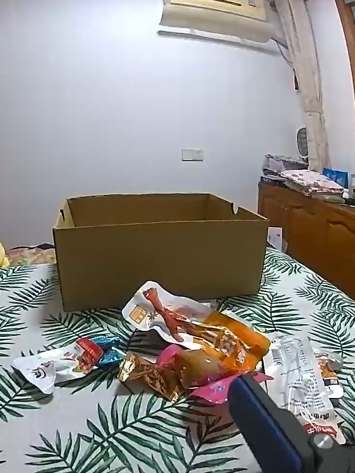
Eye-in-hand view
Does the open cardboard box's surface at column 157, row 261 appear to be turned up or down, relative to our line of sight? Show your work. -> Normal (right, down, forward): (0.29, 0.33, -0.90)
Result: Down
